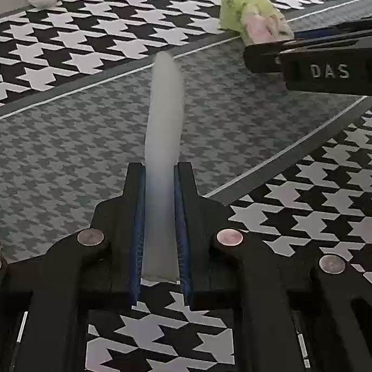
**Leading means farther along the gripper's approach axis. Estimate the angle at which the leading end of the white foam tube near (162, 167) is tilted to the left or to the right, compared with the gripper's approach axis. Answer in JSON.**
{"direction": "right", "degrees": 4}

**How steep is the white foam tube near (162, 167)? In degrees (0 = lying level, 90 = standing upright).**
6°.

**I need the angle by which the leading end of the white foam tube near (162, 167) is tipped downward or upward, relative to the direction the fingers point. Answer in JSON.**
{"direction": "up", "degrees": 35}

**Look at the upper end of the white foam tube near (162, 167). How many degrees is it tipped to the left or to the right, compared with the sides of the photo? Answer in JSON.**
{"direction": "right", "degrees": 3}

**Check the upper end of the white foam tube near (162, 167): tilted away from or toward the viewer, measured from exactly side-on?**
Away.

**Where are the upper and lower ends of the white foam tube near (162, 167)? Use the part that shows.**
(168, 52) and (156, 281)

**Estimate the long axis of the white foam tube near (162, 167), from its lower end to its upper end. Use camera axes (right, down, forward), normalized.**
(0.01, -0.92, 0.39)

